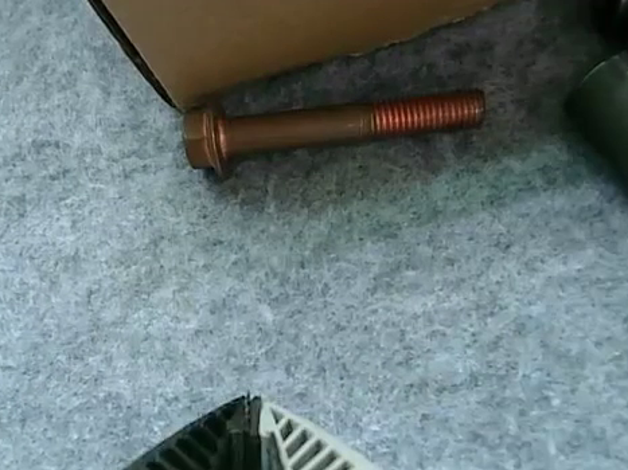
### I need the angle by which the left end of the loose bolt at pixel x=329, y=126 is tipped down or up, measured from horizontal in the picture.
down by 7 degrees

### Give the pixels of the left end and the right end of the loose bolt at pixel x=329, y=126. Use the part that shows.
x=183, y=143 and x=484, y=106

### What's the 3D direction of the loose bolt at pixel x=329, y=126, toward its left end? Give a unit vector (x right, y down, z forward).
[-0.99, 0.10, 0.03]

